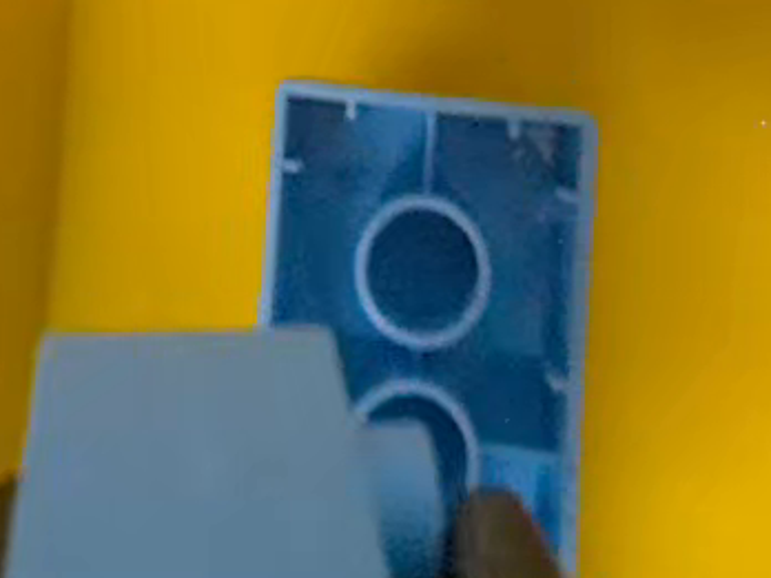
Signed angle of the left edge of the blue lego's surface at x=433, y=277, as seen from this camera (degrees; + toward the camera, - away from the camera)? -6
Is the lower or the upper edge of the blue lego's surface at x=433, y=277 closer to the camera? the upper edge
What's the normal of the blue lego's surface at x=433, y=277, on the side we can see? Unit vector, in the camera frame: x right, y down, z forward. [-0.12, 0.23, -0.97]
